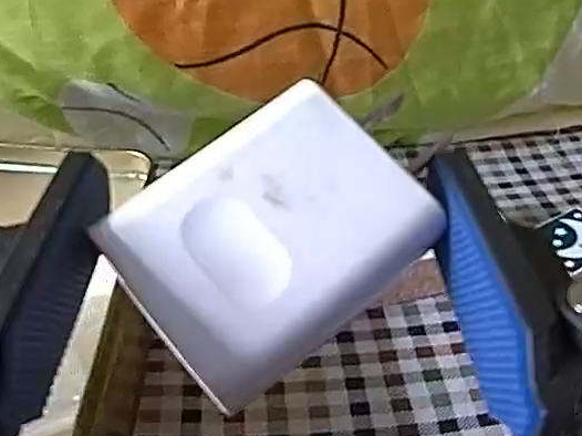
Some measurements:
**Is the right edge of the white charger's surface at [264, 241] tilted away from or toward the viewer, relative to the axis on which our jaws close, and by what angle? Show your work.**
Normal (right, down, forward): (0.05, -0.32, -0.94)
Line between the fingertips: (1.00, 0.00, 0.05)
Result: 0°

